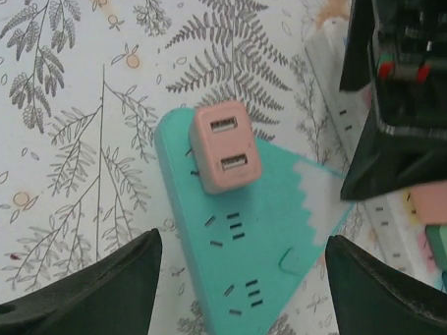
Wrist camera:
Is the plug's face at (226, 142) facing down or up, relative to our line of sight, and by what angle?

11° up

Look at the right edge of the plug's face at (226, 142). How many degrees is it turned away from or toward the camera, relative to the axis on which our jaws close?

14° away

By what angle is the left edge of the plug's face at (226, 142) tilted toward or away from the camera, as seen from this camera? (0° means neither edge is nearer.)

11° toward

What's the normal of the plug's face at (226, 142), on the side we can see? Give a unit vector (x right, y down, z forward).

x=0.18, y=-0.12, z=-0.98

